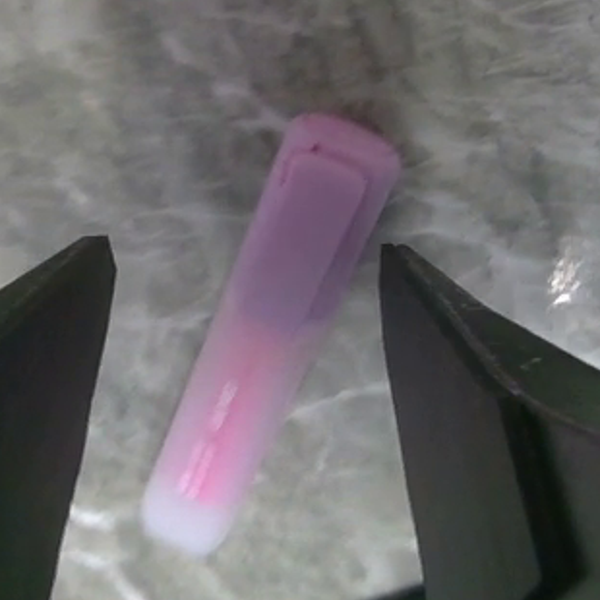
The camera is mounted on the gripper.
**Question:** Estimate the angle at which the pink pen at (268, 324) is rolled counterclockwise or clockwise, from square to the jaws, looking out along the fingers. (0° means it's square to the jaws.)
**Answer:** clockwise by 21°

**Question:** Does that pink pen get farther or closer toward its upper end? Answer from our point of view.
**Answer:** closer

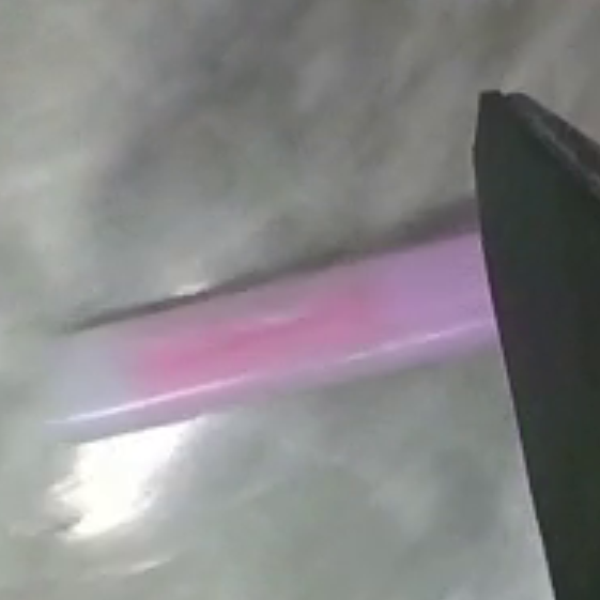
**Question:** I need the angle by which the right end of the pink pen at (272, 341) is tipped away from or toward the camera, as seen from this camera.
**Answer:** toward by 7°

